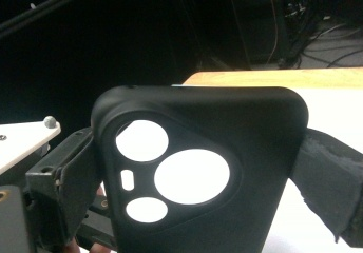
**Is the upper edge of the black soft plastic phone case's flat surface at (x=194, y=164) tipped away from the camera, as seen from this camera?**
no

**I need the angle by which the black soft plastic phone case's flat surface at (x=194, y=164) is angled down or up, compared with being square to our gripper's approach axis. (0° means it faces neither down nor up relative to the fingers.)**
5° down

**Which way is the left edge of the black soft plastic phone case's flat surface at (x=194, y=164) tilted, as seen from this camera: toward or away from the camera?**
toward

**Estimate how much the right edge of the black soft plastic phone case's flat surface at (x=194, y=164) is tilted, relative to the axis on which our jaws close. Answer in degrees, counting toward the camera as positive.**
-3

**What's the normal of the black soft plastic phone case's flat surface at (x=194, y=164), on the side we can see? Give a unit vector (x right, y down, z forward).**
(0.09, 0.39, -0.92)

